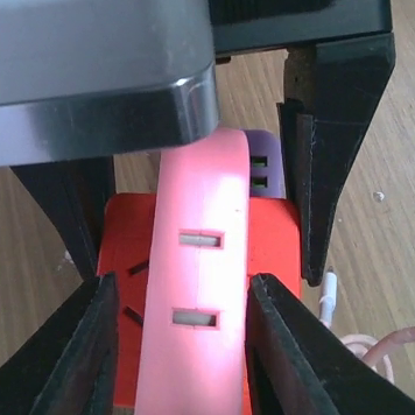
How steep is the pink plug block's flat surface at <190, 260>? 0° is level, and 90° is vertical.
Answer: 9°
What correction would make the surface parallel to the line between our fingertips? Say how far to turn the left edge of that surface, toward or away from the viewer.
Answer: turn it 2° toward the viewer
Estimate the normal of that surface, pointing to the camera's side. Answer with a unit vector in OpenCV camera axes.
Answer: (0.02, -0.21, -0.98)
